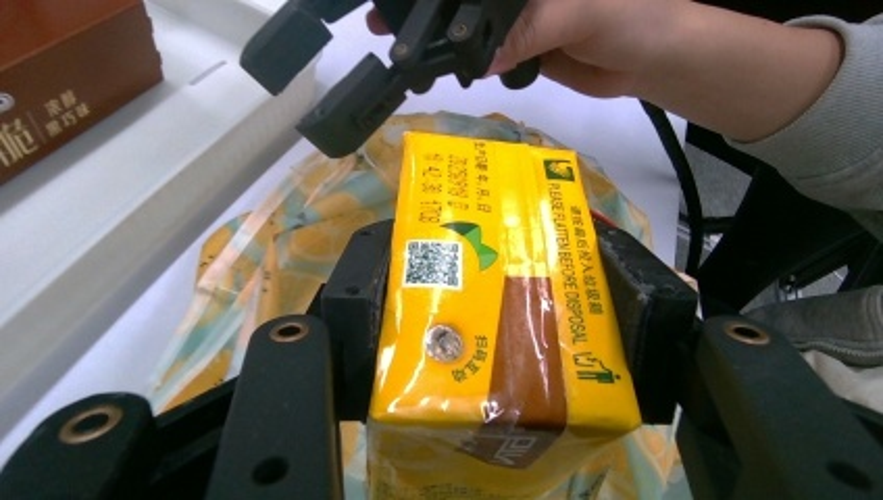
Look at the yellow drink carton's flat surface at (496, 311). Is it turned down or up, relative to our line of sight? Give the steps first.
Normal (right, down, forward): x=0.11, y=-0.58, z=-0.81
Result: up
